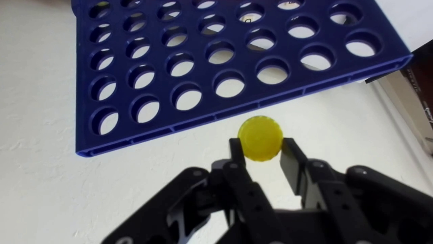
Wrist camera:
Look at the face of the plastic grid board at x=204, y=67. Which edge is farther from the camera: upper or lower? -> upper
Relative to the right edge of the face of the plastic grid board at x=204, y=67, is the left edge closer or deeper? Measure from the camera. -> deeper
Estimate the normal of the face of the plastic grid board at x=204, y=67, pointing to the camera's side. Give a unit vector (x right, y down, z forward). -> [-0.20, -0.37, -0.91]
